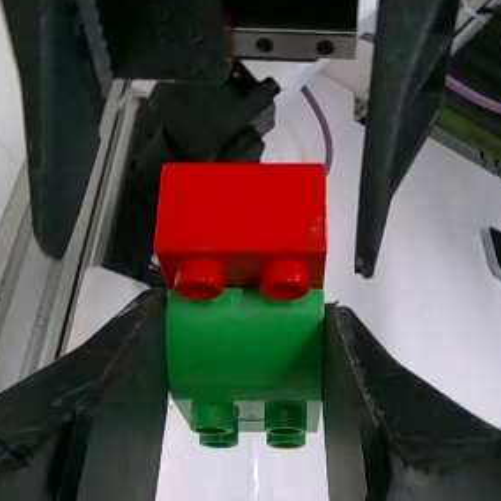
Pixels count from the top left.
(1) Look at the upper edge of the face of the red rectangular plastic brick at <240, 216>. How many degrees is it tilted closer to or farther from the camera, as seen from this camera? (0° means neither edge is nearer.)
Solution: farther by 29 deg
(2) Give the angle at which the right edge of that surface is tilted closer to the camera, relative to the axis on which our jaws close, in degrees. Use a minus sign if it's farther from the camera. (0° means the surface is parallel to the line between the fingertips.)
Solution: 1
